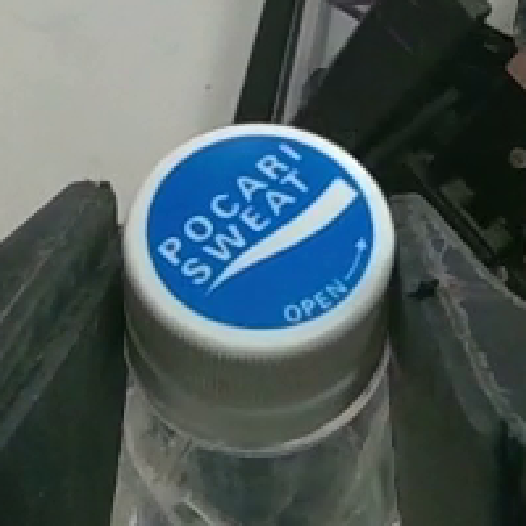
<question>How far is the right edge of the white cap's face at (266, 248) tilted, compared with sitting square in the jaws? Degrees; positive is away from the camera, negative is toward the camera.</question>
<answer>3</answer>
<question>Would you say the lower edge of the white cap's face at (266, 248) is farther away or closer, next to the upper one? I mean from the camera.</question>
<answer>Closer</answer>
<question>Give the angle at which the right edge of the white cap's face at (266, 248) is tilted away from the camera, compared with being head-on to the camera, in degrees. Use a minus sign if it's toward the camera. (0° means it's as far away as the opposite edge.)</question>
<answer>3</answer>
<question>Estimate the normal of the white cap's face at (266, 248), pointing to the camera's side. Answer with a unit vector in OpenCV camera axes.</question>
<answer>x=0.04, y=-0.52, z=-0.85</answer>
